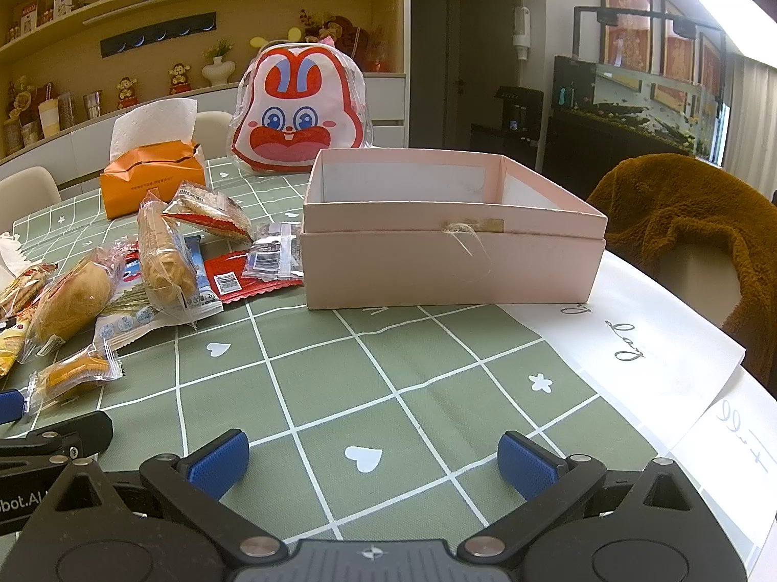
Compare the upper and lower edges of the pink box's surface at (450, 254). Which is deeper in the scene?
Lower
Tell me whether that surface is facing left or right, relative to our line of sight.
Right
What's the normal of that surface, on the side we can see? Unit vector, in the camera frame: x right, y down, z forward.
[0.07, 0.46, -0.88]
